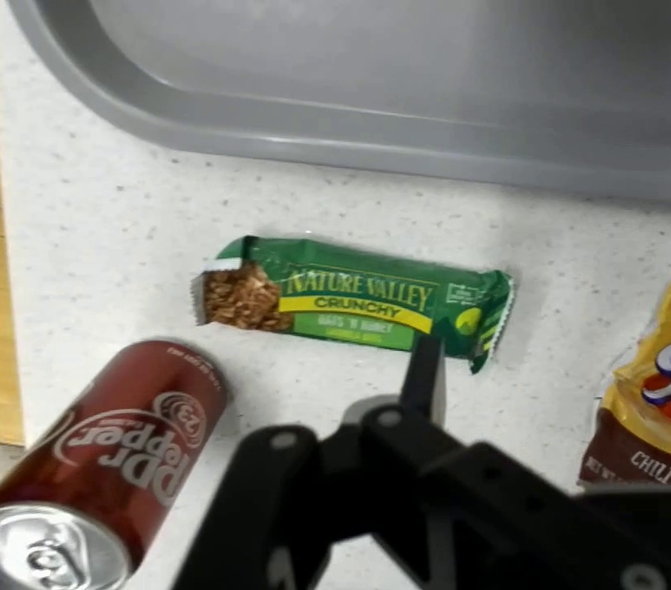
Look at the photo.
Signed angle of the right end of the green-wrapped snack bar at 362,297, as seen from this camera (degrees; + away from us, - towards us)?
-3

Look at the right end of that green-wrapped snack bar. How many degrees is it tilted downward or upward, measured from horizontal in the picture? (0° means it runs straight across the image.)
8° downward

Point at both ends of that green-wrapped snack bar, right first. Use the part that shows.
510,317 and 196,275

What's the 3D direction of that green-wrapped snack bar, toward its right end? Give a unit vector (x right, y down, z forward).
[0.99, 0.14, -0.08]

